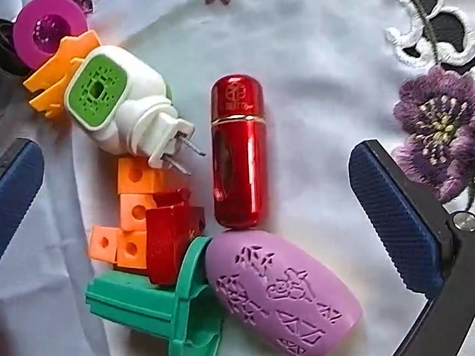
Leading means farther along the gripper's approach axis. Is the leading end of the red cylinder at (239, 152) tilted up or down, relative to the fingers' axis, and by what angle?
Up by 46 degrees
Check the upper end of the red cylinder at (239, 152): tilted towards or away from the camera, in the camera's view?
Away
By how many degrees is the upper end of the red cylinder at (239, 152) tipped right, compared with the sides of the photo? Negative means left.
-2
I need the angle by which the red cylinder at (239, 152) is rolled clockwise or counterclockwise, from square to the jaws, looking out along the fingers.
Counterclockwise by 1 degree
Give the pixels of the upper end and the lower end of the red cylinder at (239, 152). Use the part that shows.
(236, 74) and (242, 228)
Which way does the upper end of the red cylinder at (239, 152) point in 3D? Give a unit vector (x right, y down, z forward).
(-0.04, -0.99, 0.12)
